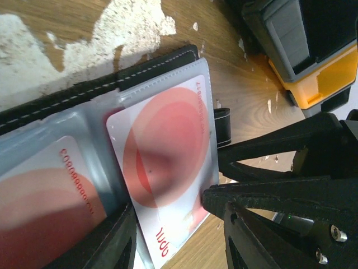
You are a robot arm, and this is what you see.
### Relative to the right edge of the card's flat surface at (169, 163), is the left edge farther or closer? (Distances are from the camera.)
closer

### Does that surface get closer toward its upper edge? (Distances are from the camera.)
yes

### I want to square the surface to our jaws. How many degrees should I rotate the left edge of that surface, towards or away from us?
turn it 48° away from us

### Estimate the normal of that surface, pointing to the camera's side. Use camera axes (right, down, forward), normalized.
(0.74, 0.20, -0.64)

